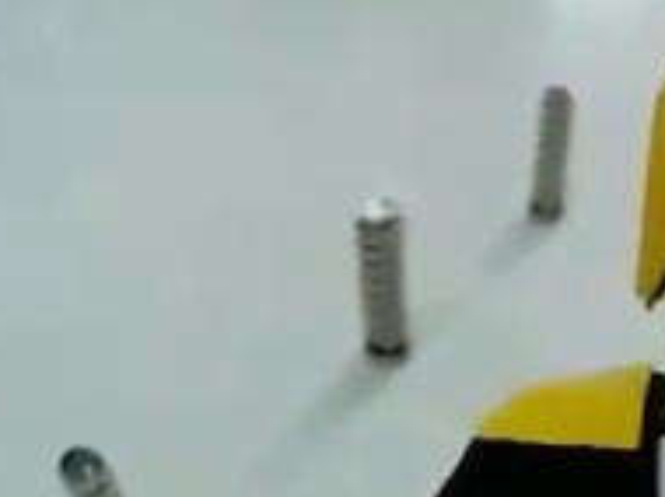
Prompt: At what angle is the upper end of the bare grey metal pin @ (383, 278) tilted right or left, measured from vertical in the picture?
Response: 3 degrees left

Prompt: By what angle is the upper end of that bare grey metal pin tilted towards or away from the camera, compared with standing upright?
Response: 1 degree towards the camera

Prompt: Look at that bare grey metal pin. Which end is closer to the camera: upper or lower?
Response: the upper end

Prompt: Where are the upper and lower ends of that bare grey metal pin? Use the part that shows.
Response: (379, 201) and (389, 355)

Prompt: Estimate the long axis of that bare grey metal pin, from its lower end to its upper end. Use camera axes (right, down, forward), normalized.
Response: [-0.05, -0.79, -0.62]

